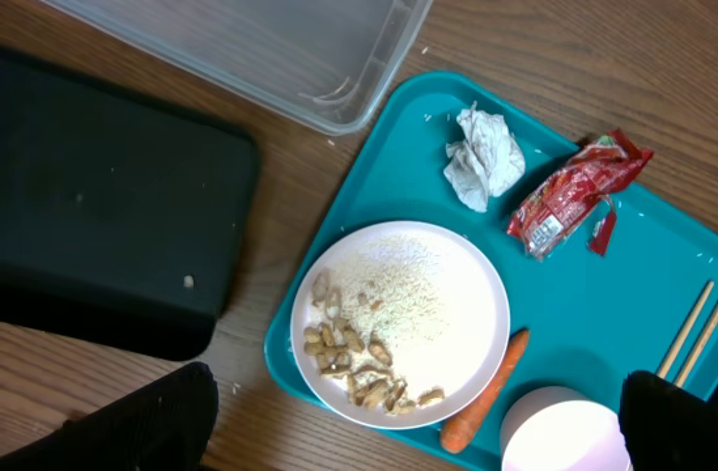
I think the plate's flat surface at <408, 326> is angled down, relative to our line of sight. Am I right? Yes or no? Yes
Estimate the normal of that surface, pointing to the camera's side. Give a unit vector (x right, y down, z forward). [0.00, 0.15, -0.99]
